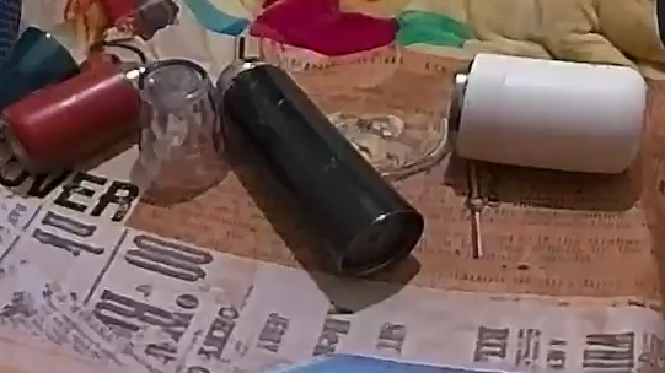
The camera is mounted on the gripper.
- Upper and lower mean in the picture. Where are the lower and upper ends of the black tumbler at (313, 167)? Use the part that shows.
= (396, 264) and (234, 65)
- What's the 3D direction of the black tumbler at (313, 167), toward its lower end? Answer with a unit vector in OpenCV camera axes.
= (0.50, 0.64, -0.58)
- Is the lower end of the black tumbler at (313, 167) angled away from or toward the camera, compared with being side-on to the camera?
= Toward.
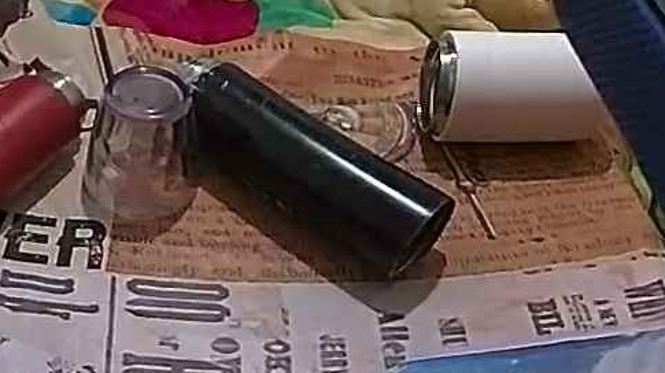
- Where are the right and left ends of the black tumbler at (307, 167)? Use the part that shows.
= (429, 249) and (189, 79)
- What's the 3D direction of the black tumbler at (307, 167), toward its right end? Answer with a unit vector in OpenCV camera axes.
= (0.75, 0.57, -0.33)
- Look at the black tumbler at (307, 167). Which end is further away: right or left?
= Left.
